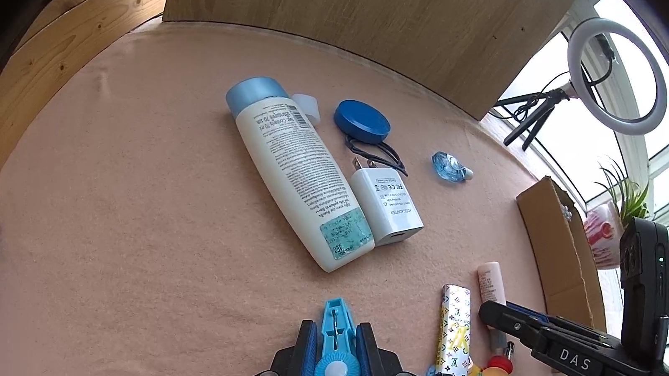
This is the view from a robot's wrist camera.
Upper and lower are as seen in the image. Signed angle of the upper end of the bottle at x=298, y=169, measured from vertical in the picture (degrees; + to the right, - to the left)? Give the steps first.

Ends: upper x=241, y=81; lower x=355, y=260
Result: -32

